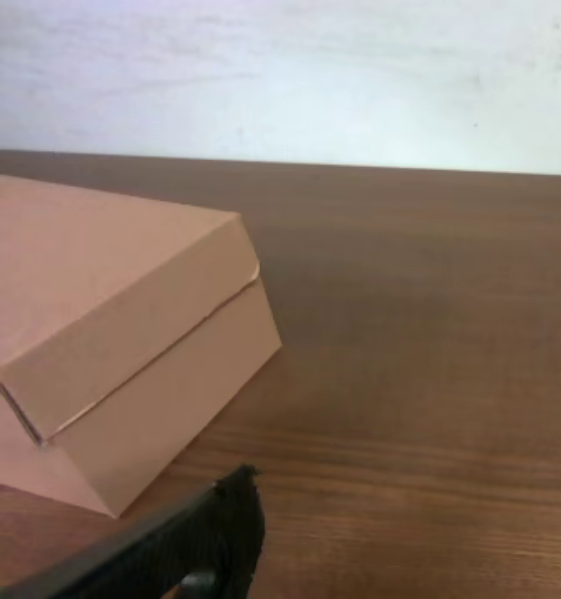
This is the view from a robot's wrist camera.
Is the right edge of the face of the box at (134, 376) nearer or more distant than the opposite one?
more distant

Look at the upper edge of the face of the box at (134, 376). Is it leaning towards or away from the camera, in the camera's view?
towards the camera

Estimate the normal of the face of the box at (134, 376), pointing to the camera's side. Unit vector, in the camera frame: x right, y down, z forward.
[0.81, 0.19, -0.55]

